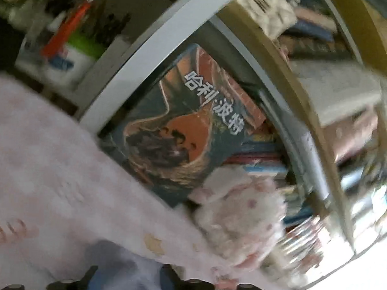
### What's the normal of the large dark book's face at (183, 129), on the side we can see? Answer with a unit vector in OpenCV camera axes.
x=0.16, y=0.14, z=-0.98

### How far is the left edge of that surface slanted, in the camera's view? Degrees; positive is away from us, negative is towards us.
-7

